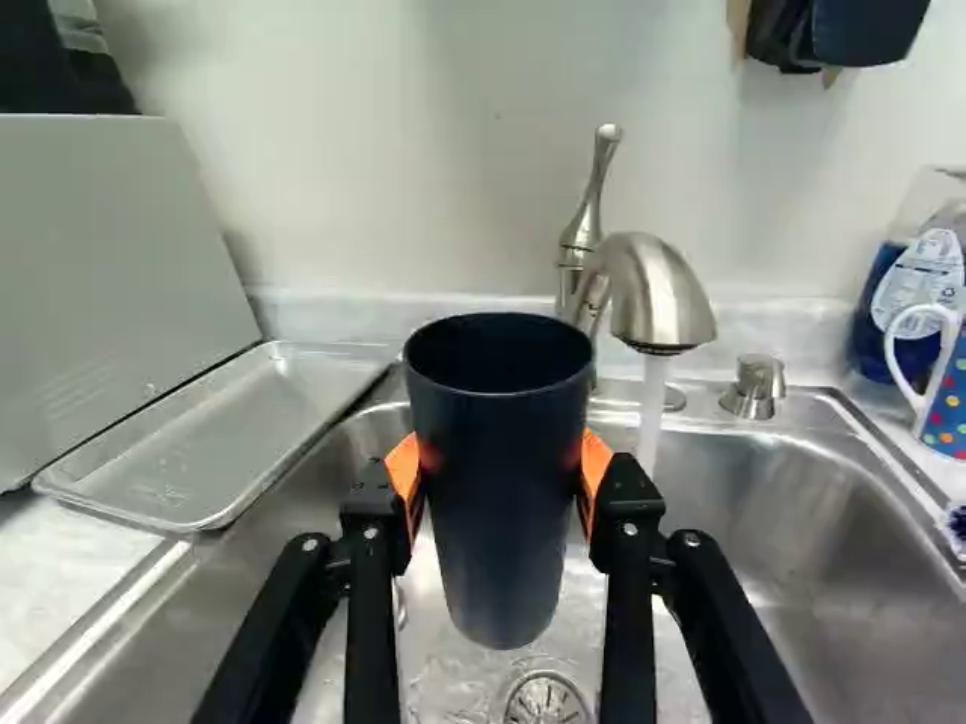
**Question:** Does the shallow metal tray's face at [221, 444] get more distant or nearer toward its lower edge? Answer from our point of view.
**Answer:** nearer

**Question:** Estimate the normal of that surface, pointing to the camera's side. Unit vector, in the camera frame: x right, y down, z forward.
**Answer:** (-0.06, -0.88, -0.46)

